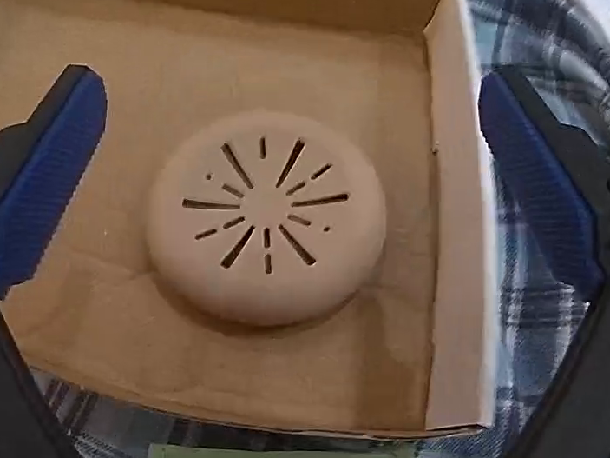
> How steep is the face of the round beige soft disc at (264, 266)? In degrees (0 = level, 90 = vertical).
1°
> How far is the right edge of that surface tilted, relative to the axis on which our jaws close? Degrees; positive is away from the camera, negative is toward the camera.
1
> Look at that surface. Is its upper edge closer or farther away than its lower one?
Farther away
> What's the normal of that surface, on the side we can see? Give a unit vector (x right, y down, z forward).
[0.04, -0.37, -0.93]
